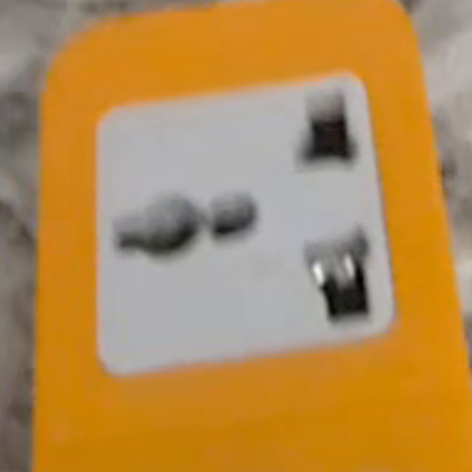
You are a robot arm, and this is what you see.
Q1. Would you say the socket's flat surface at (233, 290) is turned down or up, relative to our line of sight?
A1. Up

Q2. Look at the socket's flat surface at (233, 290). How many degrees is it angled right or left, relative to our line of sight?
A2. 8 degrees left

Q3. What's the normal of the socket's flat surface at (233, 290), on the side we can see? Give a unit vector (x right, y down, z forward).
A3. (-0.12, -0.50, -0.86)

